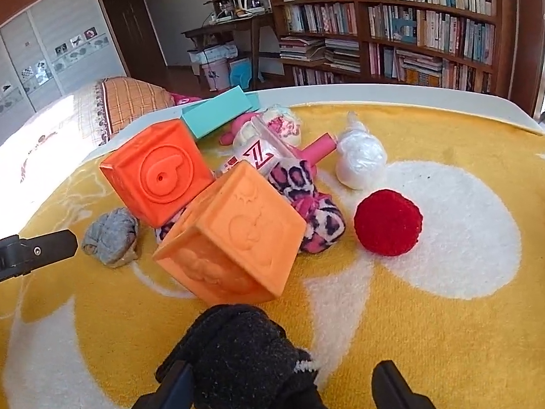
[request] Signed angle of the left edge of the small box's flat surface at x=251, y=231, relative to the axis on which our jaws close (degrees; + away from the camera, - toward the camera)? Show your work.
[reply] Normal (right, down, forward): x=0.64, y=-0.39, z=-0.66
Line between the fingertips: x=1.00, y=0.00, z=-0.03
Result: -42
